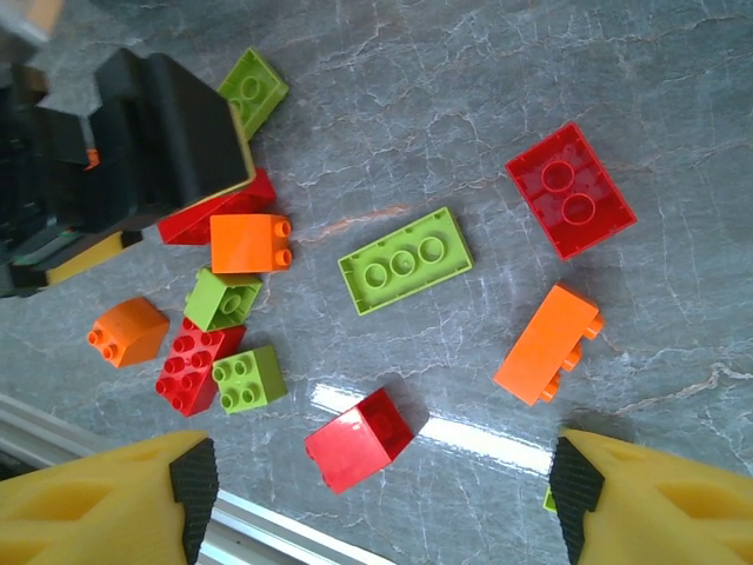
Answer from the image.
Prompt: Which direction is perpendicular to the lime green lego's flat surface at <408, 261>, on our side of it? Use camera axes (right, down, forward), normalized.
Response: x=-0.42, y=0.07, z=-0.91

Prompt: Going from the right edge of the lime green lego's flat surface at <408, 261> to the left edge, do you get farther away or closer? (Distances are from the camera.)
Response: farther away

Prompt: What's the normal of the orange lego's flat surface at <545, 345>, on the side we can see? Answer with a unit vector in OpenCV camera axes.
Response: x=-0.45, y=0.04, z=-0.89

